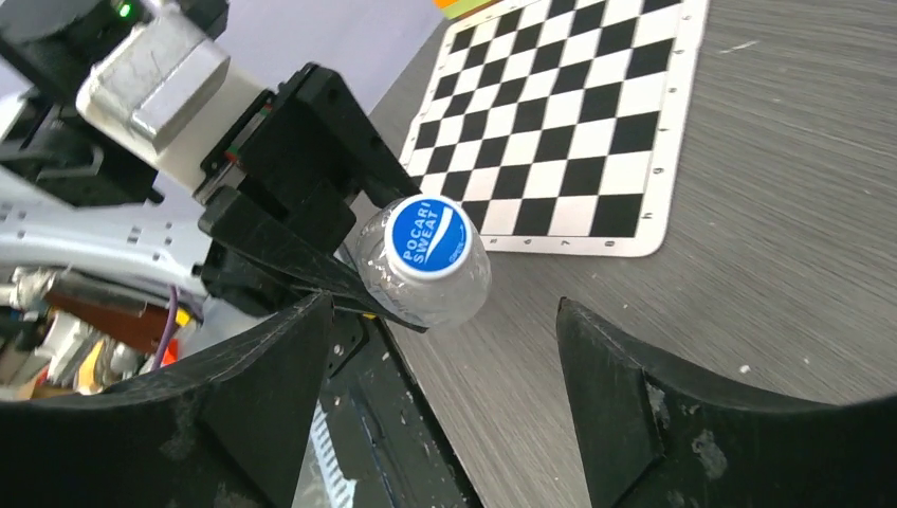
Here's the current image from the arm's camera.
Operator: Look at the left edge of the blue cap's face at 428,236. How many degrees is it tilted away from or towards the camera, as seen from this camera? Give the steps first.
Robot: Normal (right, down, forward): [0.04, -0.18, -0.98]
Result: 0 deg
